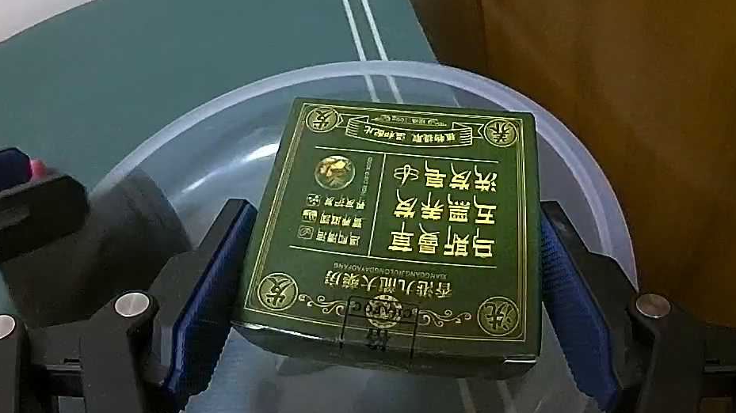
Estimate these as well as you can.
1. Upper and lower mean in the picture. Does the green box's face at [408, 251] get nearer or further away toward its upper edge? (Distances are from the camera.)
Further away.
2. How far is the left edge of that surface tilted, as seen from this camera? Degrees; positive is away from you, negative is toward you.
0
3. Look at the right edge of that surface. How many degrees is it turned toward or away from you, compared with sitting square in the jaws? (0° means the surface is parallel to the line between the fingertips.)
Toward by 2 degrees.
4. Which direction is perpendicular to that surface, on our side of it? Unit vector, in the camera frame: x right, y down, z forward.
[-0.06, -0.45, -0.89]
